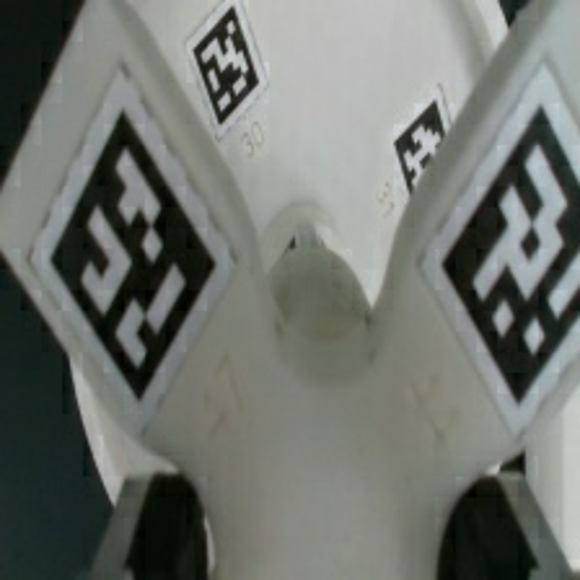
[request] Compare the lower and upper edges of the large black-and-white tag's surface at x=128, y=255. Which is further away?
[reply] The lower edge.
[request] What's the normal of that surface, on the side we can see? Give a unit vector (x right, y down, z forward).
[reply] [0.03, 0.32, -0.95]
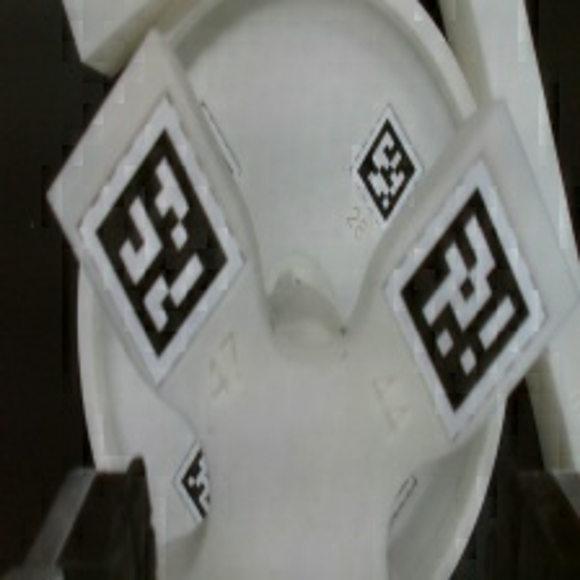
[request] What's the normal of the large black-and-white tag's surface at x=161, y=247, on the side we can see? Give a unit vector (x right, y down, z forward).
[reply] [-0.01, 0.18, -0.98]
